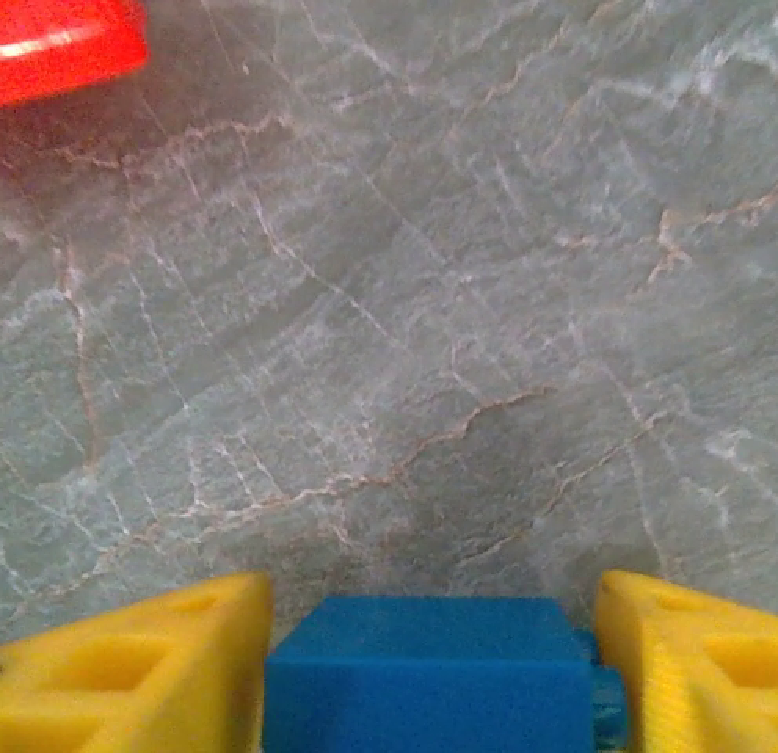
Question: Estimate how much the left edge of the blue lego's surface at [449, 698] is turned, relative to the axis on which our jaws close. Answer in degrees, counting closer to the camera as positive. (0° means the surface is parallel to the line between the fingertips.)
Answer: -2

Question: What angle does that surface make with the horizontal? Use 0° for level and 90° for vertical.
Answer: 4 degrees

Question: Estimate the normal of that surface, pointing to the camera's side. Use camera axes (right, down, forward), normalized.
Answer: [-0.10, -0.17, -0.98]

